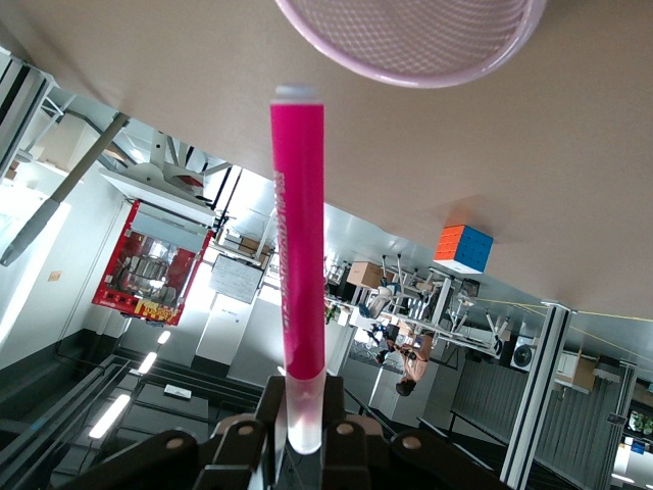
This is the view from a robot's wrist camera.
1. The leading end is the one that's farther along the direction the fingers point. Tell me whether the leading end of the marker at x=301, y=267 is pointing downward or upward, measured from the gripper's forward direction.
down
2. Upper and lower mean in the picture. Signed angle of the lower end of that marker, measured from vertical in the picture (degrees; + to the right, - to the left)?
1
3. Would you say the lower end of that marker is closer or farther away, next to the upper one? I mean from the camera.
farther away
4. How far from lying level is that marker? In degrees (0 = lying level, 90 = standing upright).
52°
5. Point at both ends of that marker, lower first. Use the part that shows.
x=306, y=454 and x=297, y=87
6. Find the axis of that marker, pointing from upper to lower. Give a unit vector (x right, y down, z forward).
[0.00, 0.91, 0.42]
